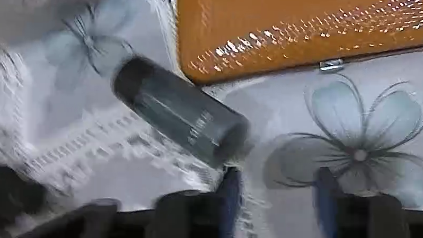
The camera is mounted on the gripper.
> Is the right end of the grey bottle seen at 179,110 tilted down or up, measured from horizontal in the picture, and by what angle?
36 degrees down.
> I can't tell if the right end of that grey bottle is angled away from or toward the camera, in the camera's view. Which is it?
Toward.
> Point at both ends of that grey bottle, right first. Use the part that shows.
239,152 and 120,67
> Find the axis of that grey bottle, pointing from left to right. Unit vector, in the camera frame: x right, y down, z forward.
(0.75, 0.51, -0.41)
